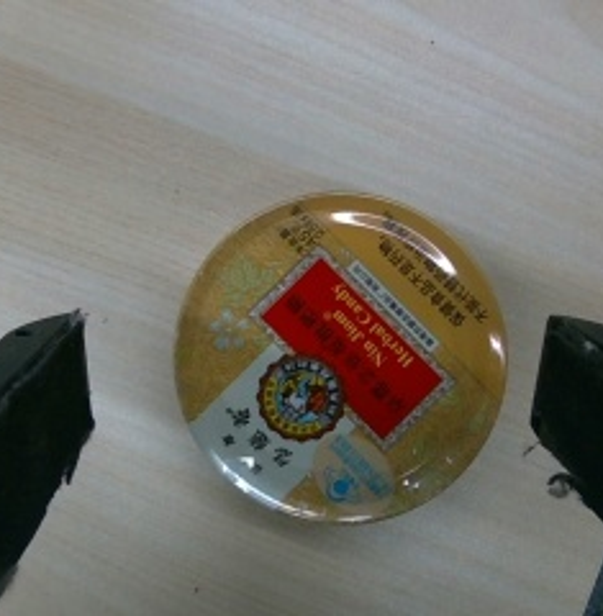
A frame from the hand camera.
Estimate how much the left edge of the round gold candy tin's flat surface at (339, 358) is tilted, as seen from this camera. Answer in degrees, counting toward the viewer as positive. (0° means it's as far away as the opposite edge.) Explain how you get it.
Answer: Normal (right, down, forward): (0.07, -0.01, -1.00)
Result: 8
